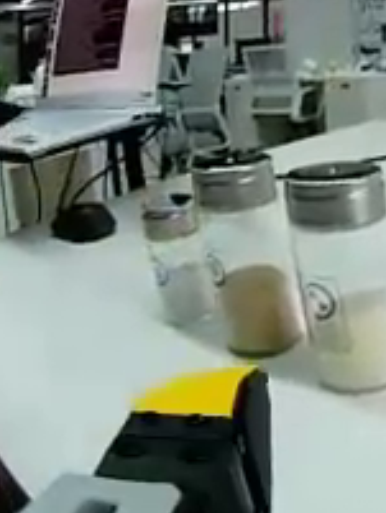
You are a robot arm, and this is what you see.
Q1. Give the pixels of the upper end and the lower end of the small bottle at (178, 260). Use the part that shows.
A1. (164, 196) and (197, 322)

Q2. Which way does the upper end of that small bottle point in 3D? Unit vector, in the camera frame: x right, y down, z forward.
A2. x=-0.22, y=-0.91, z=-0.34

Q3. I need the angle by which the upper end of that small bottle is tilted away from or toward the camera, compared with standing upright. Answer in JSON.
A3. {"direction": "toward", "degrees": 1}

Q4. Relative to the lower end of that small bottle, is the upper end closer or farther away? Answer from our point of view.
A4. closer

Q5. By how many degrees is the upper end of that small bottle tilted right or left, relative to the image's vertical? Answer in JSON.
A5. {"direction": "left", "degrees": 15}

